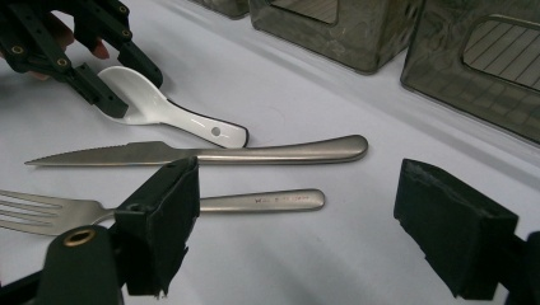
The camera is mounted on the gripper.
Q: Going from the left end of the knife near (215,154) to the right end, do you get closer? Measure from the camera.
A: Yep
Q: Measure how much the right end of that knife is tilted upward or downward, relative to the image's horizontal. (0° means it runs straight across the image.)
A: 0°
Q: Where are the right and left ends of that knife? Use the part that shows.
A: (367,153) and (25,156)
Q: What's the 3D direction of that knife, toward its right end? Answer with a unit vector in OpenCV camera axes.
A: (0.99, -0.01, -0.15)
